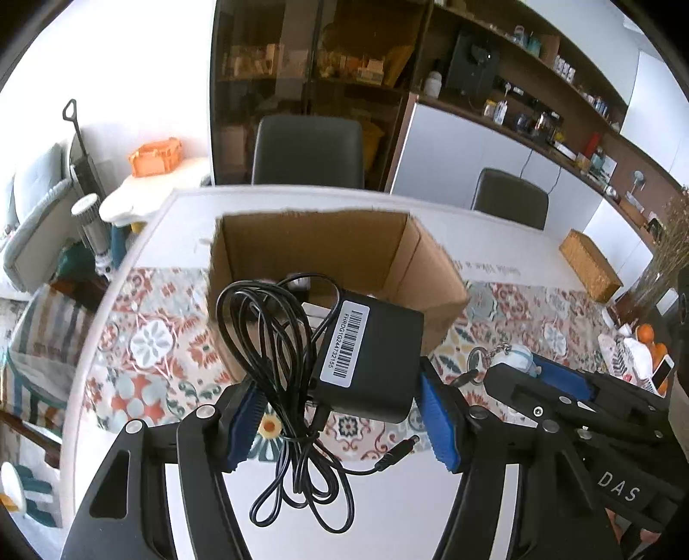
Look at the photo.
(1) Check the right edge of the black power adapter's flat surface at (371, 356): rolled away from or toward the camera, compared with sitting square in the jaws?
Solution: Away
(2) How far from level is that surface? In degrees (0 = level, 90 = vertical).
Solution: 11 deg
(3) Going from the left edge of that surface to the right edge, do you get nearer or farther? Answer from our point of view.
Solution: Farther
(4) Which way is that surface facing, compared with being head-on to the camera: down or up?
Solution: Up
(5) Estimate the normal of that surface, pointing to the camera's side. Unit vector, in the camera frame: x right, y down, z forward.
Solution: [0.17, -0.52, -0.84]
